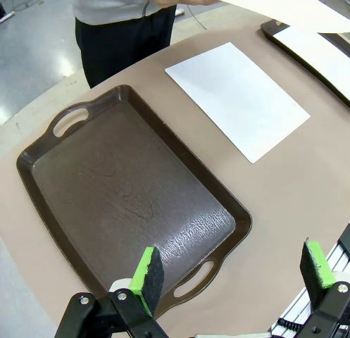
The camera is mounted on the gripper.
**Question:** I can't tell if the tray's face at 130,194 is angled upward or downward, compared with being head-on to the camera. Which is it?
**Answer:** up

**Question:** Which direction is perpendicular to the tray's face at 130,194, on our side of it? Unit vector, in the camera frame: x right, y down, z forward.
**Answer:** [0.03, -0.38, -0.92]

